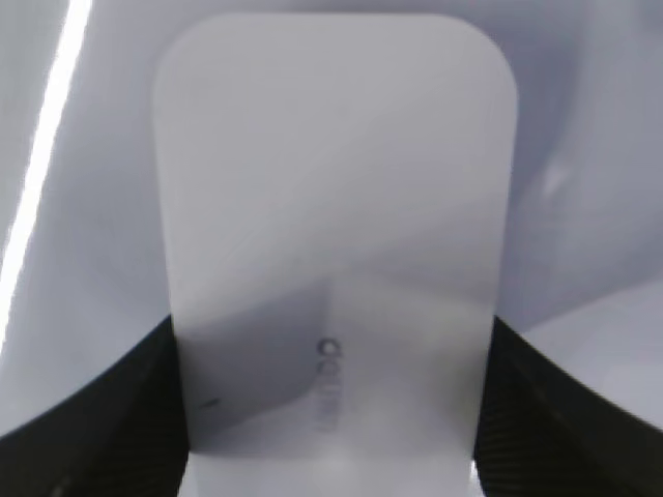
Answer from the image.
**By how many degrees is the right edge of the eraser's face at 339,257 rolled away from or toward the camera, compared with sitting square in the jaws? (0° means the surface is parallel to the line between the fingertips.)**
3° toward

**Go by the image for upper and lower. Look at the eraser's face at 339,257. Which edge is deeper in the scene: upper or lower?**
lower

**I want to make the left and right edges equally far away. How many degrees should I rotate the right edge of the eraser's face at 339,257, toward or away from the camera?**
0°

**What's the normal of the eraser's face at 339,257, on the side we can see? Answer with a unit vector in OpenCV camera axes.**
(-0.02, 0.35, -0.94)

